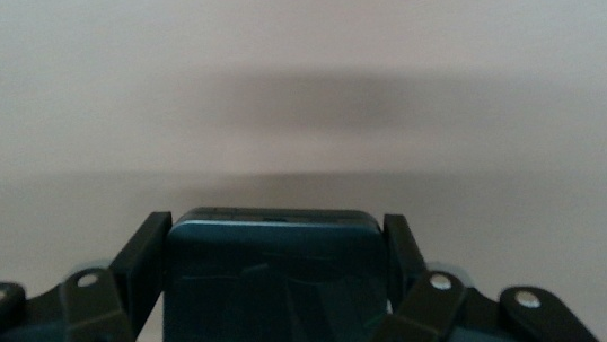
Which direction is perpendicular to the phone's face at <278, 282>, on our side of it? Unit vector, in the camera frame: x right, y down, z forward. (0.01, 0.25, -0.97)
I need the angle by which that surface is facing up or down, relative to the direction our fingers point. up by 5 degrees
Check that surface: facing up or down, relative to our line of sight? down
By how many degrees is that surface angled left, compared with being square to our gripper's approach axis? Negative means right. -1
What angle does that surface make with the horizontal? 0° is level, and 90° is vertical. 7 degrees
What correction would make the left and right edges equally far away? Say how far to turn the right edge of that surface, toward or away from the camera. turn it away from the camera by 3 degrees
